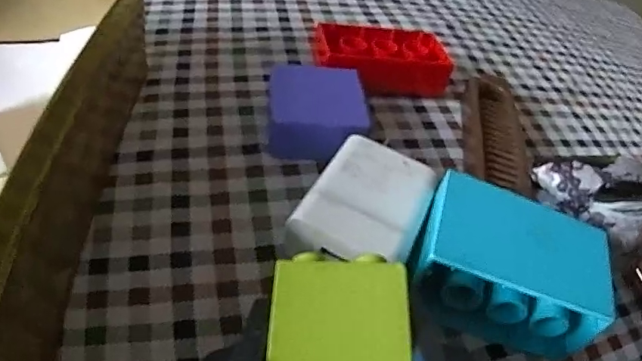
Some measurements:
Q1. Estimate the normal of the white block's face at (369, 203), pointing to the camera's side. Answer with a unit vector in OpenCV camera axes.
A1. (0.13, -0.69, -0.71)

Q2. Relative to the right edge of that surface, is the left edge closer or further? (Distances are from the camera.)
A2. Closer.

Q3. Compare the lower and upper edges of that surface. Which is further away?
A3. Upper.

